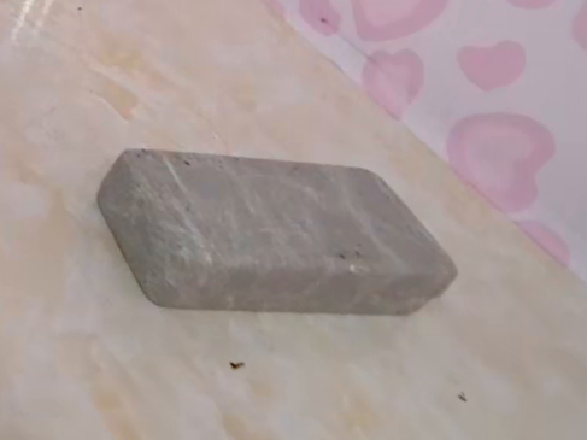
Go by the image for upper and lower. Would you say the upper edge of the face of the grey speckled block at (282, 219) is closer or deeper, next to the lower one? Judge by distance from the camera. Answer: deeper
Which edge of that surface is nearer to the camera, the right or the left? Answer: the left edge
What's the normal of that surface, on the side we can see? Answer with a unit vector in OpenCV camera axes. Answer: [0.52, -0.67, -0.53]
